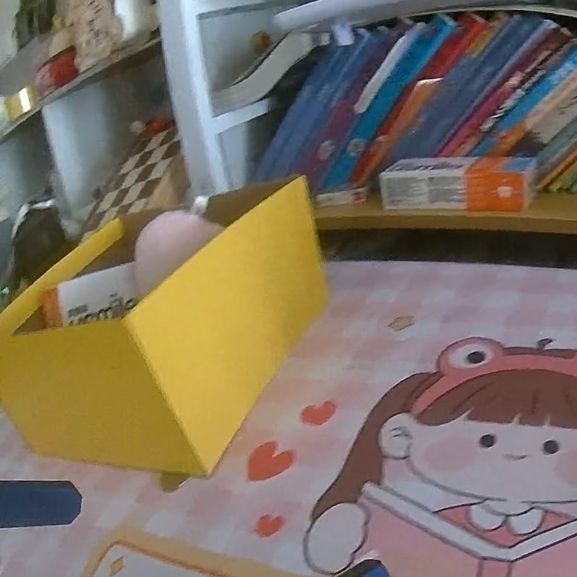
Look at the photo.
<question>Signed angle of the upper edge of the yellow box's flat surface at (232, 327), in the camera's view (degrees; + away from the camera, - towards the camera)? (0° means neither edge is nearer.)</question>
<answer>1</answer>
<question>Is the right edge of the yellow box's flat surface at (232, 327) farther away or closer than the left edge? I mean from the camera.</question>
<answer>Farther away</answer>
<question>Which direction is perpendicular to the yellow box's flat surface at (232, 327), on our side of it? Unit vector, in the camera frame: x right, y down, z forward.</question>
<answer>[0.85, -0.03, -0.53]</answer>
